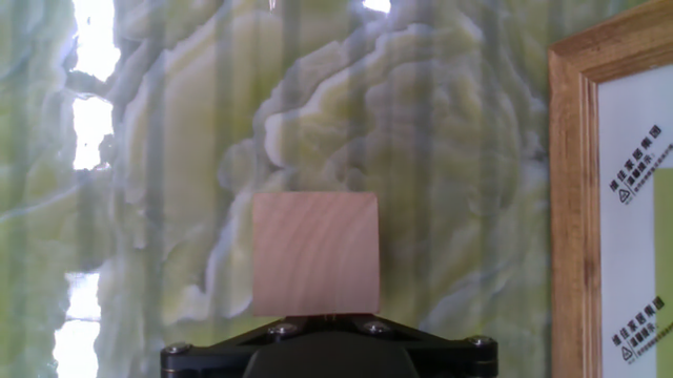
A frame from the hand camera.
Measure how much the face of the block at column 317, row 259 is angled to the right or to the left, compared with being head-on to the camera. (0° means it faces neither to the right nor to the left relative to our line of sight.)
to the left by 2 deg

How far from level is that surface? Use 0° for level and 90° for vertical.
6 deg

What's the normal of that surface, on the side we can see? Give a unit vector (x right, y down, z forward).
[0.00, -0.10, -1.00]

